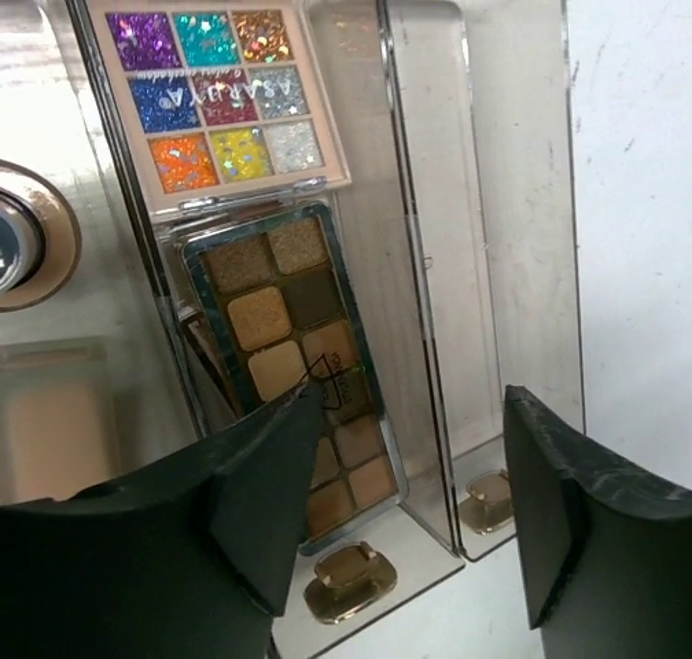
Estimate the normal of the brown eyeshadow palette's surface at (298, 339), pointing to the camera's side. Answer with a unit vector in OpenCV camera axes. x=0.39, y=0.22, z=-0.90
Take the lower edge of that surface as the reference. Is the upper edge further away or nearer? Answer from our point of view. Nearer
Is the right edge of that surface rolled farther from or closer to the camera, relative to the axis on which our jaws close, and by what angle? 32 degrees farther
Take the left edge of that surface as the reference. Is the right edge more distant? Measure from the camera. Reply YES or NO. YES
